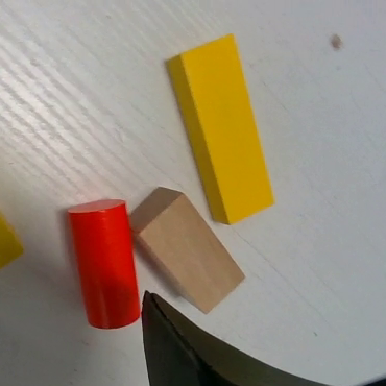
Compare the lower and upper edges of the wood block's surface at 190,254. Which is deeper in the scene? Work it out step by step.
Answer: Normal (right, down, forward): [0.47, 0.11, -0.88]
Result: Lower.
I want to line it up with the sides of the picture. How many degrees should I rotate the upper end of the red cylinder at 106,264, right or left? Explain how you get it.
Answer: Ends: upper 99,200; lower 114,328
Result: Turn it right by 7°.
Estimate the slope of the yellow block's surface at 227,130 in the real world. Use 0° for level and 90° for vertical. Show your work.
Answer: Normal (right, down, forward): [0.47, 0.11, -0.88]
Up: [0.49, 0.10, -0.87]
Result: 1°.
